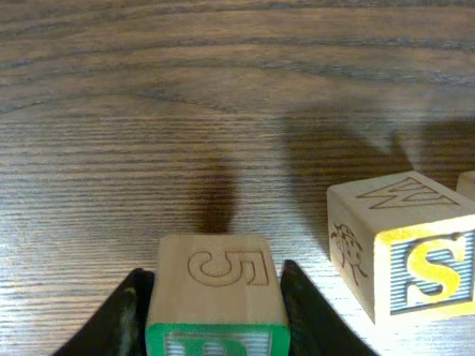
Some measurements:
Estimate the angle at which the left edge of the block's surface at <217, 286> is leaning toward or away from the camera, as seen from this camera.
0 deg.
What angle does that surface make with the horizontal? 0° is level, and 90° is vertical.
78 deg.
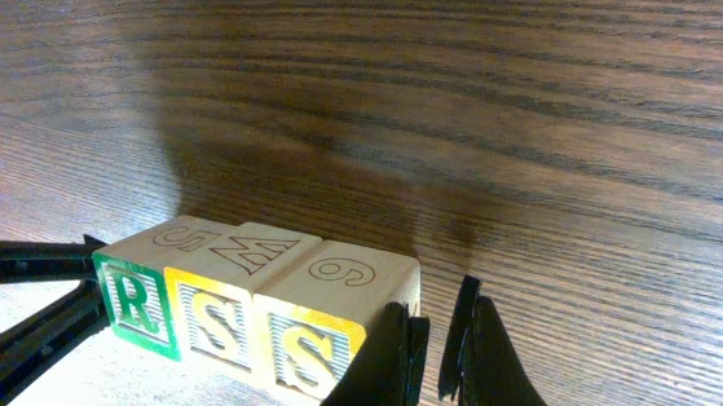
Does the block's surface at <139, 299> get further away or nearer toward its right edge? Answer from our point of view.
Nearer.
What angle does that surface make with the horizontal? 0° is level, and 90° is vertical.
1 deg.
